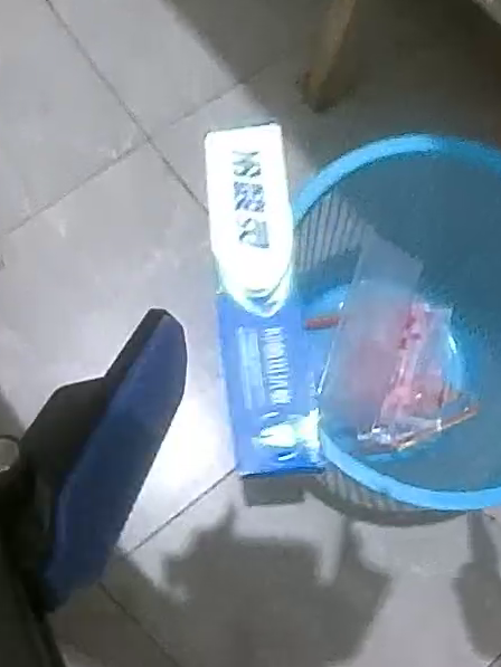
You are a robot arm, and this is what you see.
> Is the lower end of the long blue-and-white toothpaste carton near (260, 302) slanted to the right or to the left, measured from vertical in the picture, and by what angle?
7 degrees to the right
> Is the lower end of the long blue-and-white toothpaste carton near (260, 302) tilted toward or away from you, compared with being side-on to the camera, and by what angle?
4 degrees toward me
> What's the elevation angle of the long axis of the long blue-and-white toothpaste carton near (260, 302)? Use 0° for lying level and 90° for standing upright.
10 degrees
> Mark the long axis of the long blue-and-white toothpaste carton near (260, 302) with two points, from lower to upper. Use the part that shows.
(285, 475) and (241, 127)
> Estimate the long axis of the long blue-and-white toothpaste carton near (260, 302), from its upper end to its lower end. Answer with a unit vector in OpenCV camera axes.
(0.12, 0.99, -0.03)
